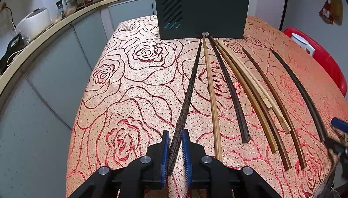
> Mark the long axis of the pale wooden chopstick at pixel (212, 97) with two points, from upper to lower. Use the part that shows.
(201, 32) and (217, 162)
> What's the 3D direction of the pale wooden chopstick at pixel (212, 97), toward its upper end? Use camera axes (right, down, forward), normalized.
x=0.09, y=-0.76, z=0.64
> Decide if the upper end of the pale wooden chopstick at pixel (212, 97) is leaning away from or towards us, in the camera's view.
away from us
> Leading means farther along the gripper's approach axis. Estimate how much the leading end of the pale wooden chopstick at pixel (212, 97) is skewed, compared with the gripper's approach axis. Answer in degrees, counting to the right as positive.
7
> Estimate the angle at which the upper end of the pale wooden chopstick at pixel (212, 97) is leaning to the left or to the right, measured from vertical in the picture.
7° to the left
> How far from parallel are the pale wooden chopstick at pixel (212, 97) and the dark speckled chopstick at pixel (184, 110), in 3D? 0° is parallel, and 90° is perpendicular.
9°
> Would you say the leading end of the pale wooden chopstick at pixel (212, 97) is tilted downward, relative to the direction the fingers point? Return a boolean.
false
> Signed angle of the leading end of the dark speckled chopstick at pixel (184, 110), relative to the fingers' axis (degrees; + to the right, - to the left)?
18
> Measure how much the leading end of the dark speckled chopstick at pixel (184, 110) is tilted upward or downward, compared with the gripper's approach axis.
36° upward
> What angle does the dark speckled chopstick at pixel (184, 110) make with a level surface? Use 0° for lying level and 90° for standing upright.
0°
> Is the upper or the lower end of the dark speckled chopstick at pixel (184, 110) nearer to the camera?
the lower end
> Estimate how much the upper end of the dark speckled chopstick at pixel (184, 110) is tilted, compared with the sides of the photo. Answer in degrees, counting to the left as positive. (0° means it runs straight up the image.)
-14
